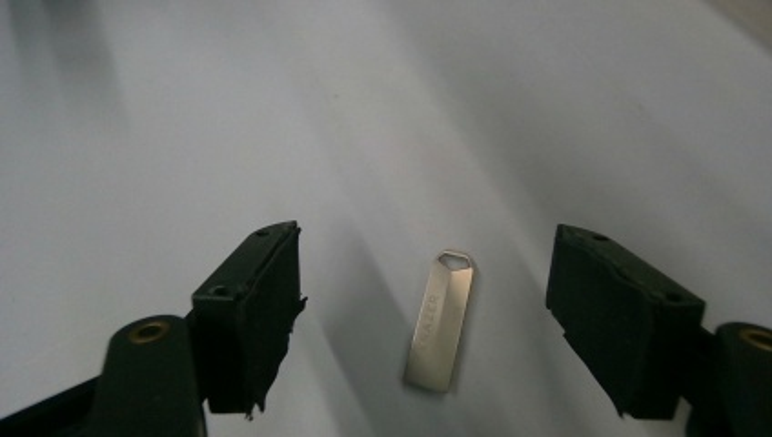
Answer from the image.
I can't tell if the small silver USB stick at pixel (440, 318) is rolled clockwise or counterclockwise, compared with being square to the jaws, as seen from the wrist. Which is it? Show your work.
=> Ends: upper (458, 252); lower (421, 388)
Axis, lower to upper (right, down, forward): (0.31, -0.89, 0.34)
Fingers: (-0.01, -0.31, 0.95)
Result: CW
